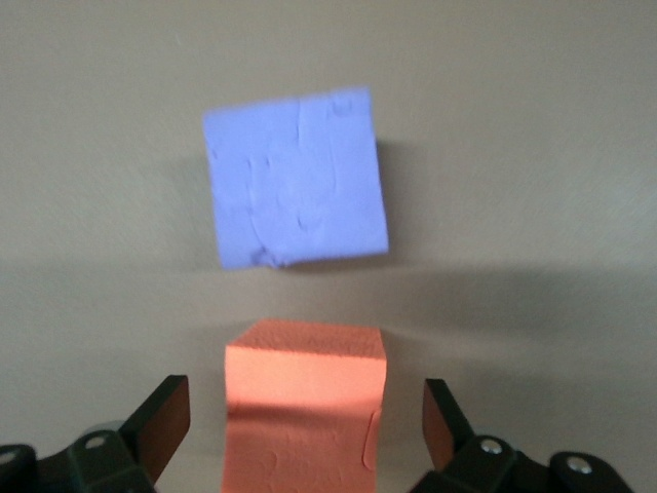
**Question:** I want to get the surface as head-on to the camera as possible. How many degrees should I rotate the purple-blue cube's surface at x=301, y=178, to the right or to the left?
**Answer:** Turn it 8° right

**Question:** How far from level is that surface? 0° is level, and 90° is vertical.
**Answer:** 1°

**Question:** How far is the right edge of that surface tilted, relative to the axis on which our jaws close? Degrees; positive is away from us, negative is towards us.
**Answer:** -3

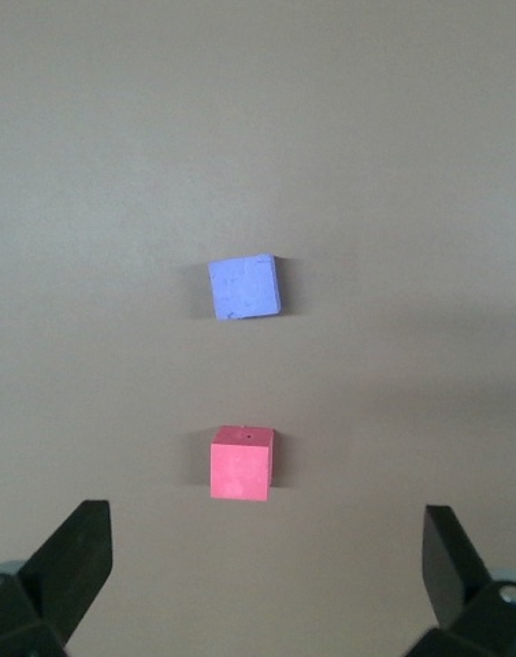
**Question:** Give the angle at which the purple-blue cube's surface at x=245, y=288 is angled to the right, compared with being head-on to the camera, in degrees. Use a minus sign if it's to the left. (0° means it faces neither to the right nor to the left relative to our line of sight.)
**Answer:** -7

